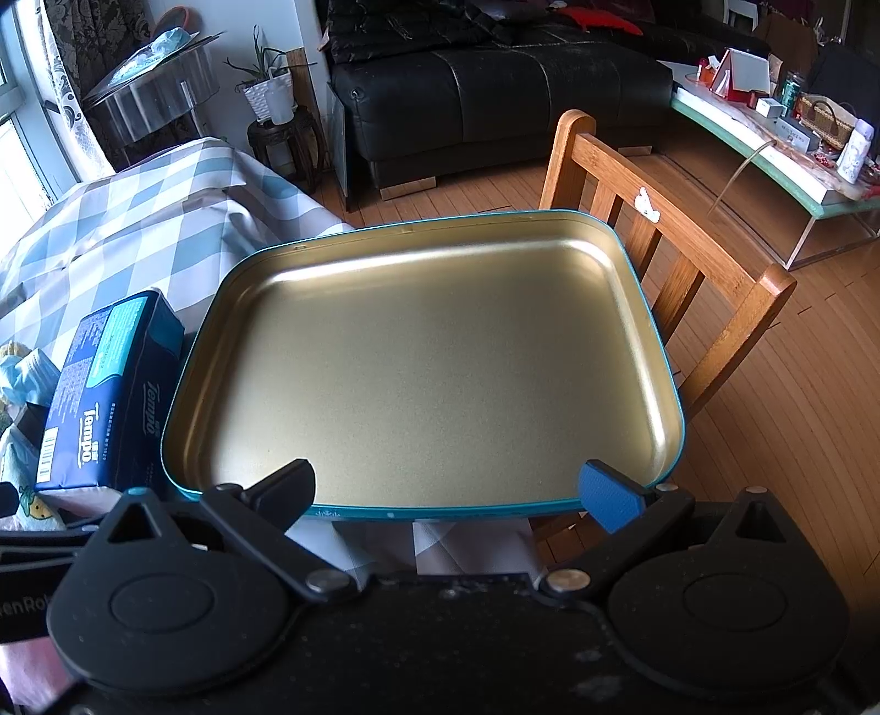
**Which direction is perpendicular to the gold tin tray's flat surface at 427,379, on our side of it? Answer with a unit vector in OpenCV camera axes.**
[-0.12, -0.55, -0.82]

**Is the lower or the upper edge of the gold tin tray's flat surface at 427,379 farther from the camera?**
upper

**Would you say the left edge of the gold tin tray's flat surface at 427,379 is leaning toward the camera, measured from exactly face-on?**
no

